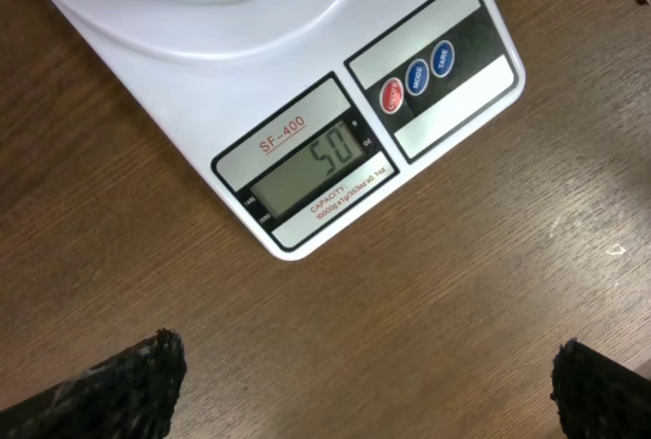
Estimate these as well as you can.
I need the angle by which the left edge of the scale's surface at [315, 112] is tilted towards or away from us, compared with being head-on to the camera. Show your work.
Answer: Normal (right, down, forward): (0.10, 0.29, -0.95)
Result: 4 degrees towards us.
